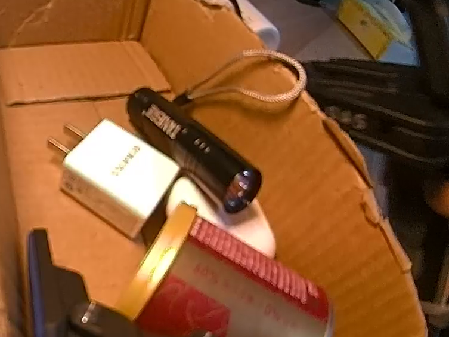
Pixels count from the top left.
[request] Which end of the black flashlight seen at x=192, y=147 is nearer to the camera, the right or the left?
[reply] right
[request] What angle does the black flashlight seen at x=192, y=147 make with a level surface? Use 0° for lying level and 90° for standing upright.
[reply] 14°
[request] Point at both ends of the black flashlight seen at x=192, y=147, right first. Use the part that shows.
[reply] x=252, y=201 and x=129, y=95
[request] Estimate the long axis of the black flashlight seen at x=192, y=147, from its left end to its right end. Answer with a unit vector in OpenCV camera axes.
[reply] x=0.70, y=0.58, z=-0.41
